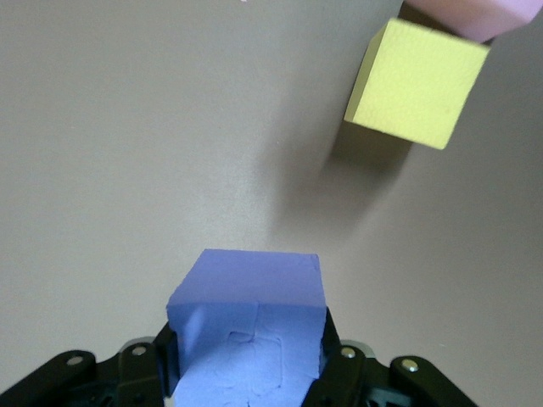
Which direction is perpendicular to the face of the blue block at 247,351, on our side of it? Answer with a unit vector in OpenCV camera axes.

[-0.02, 0.20, -0.98]

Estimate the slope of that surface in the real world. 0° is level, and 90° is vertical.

7°.

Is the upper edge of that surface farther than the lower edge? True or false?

False.

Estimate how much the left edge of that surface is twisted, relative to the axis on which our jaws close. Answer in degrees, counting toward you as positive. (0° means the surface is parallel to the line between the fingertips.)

-1

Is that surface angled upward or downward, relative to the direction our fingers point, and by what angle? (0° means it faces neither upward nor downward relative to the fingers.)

Down by 7°.

